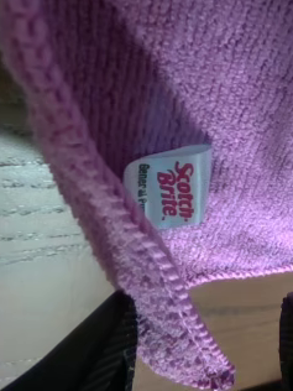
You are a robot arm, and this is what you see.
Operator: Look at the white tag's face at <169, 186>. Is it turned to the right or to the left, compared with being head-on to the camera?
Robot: right
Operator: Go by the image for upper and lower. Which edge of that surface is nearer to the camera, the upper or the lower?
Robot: upper
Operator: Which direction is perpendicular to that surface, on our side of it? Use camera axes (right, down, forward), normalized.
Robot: [0.24, 0.67, -0.70]
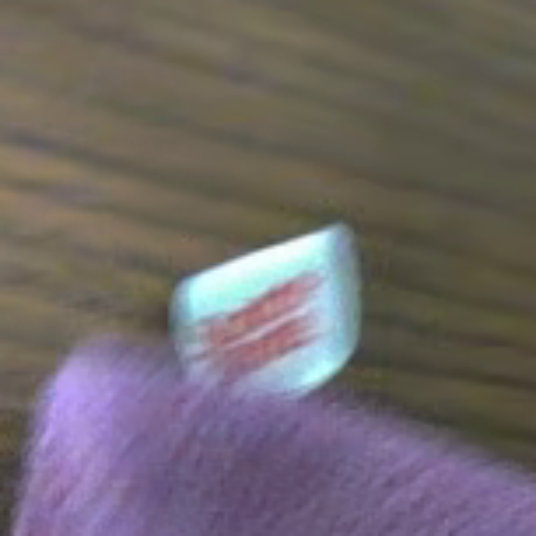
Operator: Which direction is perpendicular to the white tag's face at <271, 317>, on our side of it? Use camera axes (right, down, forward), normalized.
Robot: [0.14, -0.27, -0.95]
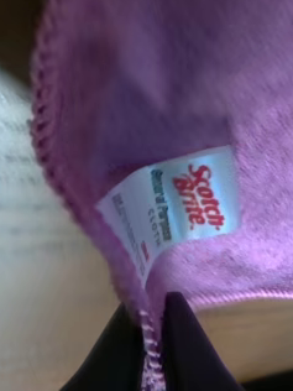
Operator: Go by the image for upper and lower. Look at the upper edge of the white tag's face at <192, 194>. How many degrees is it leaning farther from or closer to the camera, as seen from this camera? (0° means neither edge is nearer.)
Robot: closer by 41 degrees
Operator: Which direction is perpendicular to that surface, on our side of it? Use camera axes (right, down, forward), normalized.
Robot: [0.24, 0.62, -0.74]
